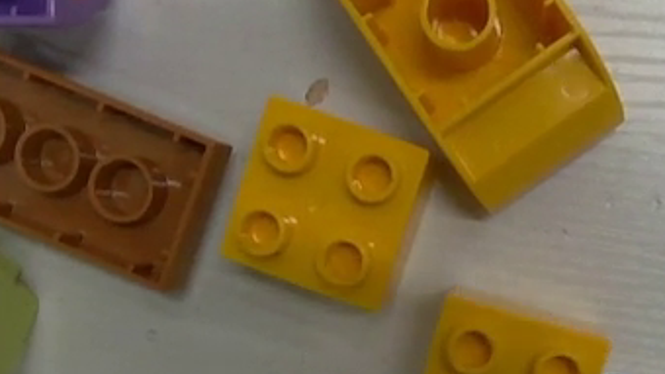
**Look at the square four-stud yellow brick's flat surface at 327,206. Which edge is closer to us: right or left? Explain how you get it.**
Normal (right, down, forward): (-0.23, -0.02, -0.97)
Result: Right.

